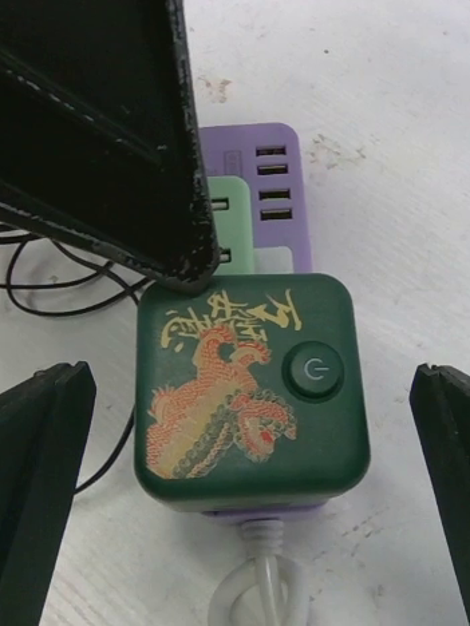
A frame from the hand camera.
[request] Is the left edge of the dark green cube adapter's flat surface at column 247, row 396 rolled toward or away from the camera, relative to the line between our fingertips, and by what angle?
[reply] 4 degrees toward
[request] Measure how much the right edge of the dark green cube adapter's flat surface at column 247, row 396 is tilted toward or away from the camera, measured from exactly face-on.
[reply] 3 degrees away
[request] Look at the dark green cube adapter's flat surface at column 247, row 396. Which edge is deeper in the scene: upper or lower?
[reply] upper
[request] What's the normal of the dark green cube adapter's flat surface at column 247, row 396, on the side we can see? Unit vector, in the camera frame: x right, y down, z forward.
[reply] [0.03, -0.36, -0.93]
